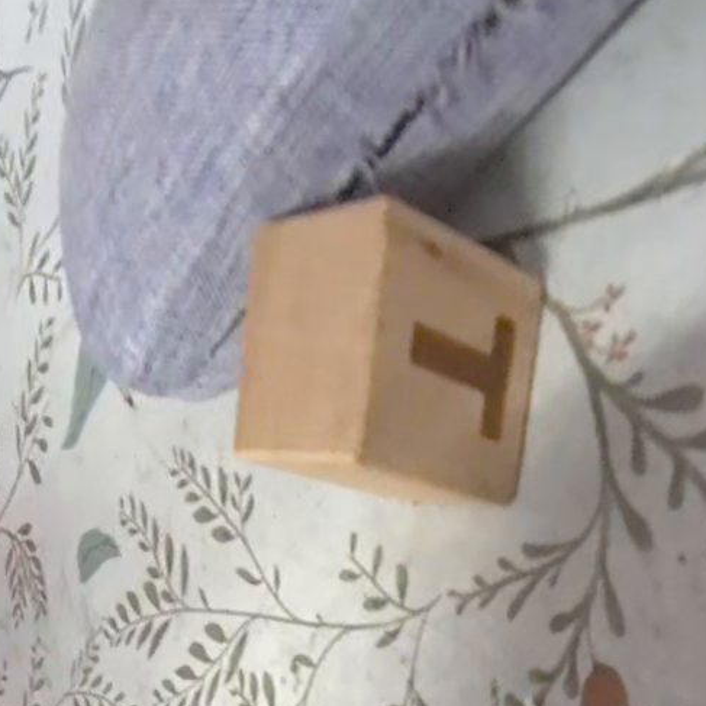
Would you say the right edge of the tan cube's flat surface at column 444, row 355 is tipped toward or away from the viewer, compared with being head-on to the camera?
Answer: away
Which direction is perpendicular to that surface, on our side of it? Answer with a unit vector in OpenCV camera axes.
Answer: x=0.59, y=-0.03, z=-0.81
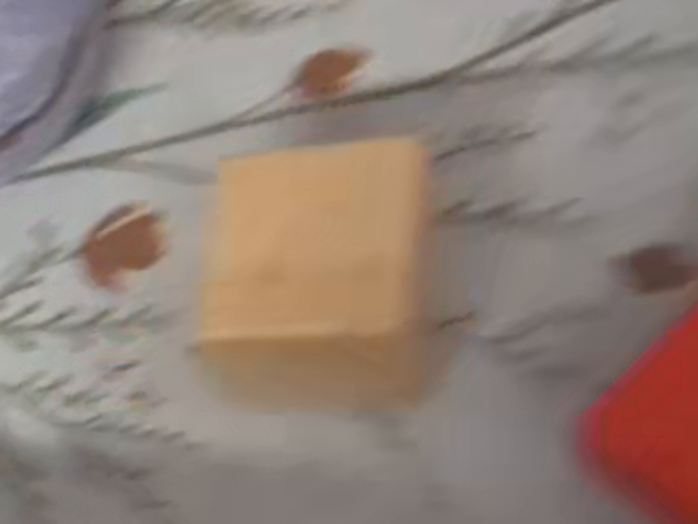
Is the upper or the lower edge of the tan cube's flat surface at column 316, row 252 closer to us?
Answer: lower
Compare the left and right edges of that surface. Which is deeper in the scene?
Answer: left
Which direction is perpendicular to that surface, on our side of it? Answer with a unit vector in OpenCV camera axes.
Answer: x=-0.16, y=-0.43, z=-0.89
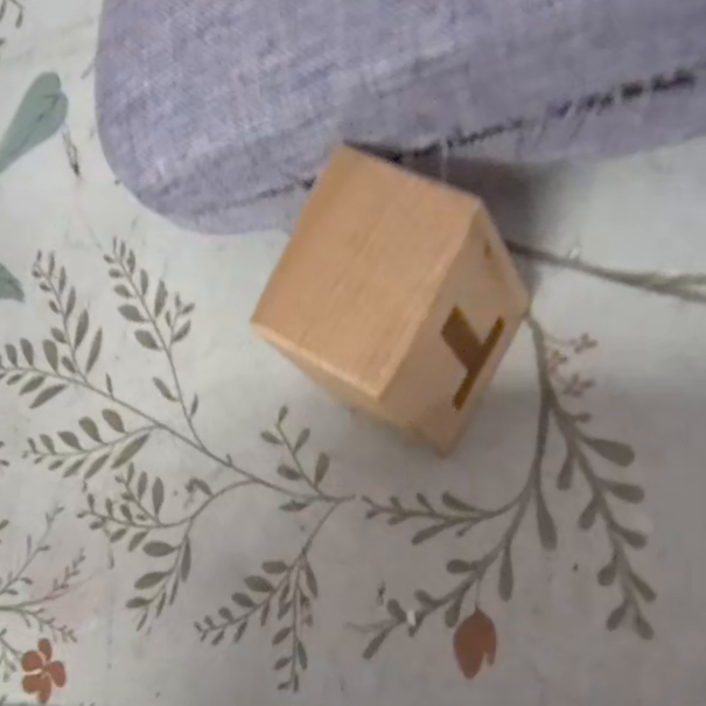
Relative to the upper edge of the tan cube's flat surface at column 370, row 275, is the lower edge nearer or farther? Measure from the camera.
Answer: nearer
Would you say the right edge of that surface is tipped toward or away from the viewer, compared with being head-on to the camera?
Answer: toward
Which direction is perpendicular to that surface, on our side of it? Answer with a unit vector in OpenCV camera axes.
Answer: x=-0.42, y=-0.35, z=-0.84
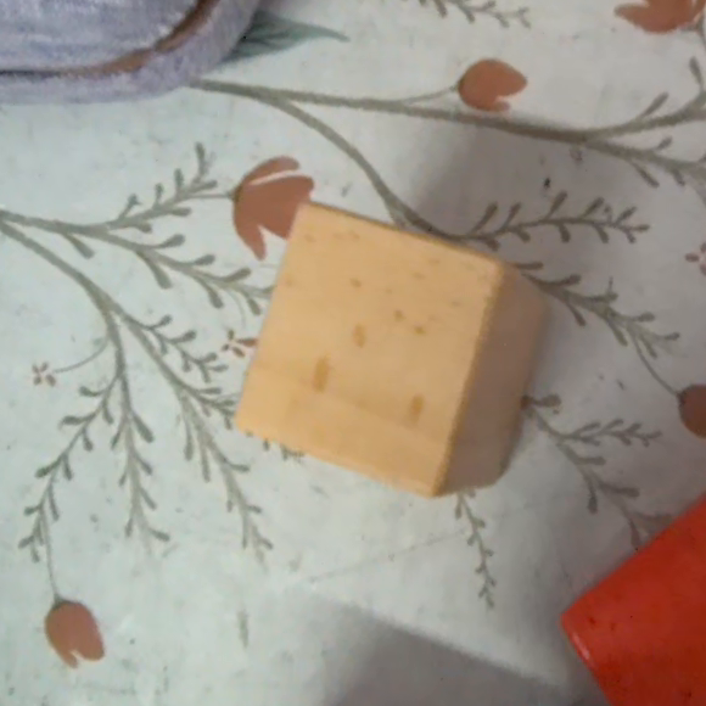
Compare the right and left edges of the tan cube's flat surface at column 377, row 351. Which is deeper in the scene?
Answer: left
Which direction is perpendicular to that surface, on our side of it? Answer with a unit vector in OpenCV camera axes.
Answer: x=-0.43, y=-0.11, z=-0.90
